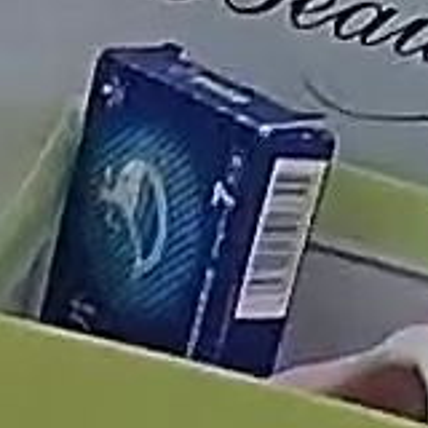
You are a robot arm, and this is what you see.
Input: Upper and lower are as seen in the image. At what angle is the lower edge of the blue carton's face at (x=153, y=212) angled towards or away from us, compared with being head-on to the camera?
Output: 4 degrees towards us
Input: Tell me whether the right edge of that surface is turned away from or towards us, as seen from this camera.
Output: Towards us
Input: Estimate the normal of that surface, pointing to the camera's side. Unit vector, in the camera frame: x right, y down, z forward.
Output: x=-0.78, y=-0.05, z=-0.63
